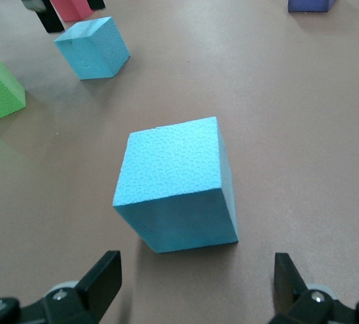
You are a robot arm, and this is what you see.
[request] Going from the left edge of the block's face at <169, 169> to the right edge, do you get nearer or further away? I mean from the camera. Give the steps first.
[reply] Normal (right, down, forward): (-0.30, -0.64, -0.71)
Result: Nearer
